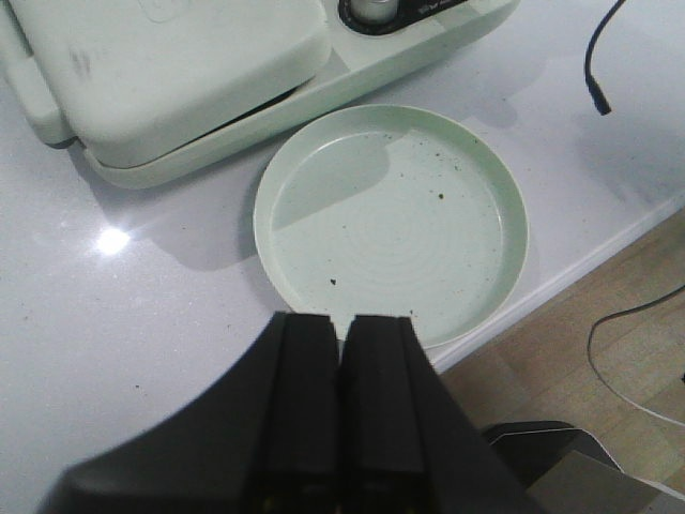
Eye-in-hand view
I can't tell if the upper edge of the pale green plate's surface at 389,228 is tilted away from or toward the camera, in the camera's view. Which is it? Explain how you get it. Normal (right, down, forward): [0.06, -0.37, -0.92]
Result: away
